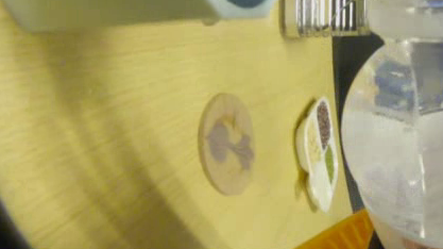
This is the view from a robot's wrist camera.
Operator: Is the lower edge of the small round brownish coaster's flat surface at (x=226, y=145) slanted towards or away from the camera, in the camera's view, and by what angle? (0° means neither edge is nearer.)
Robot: towards the camera by 7°
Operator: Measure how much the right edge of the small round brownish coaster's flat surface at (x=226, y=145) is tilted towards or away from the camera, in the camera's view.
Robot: away from the camera by 59°
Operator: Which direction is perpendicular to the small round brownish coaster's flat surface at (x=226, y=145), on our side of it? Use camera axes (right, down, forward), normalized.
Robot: x=0.85, y=-0.07, z=-0.52
